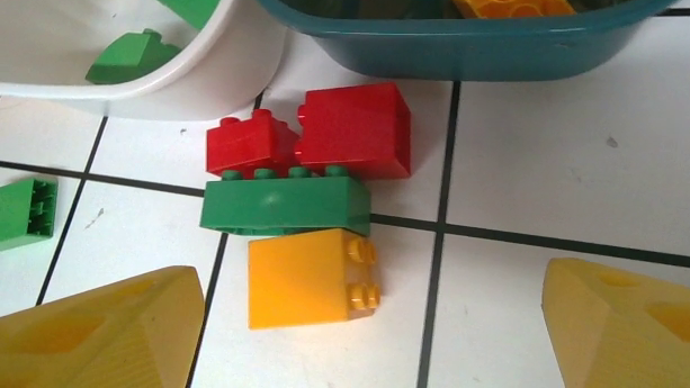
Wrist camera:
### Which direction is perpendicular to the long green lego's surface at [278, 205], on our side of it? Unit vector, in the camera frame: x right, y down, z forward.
[-0.33, -0.19, -0.92]

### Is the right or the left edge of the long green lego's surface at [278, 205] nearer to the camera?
Right

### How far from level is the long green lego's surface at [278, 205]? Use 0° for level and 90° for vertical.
1°

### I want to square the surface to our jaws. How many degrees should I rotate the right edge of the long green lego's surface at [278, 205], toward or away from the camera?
Turn it 16° away from the camera

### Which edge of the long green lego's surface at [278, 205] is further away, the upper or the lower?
Upper

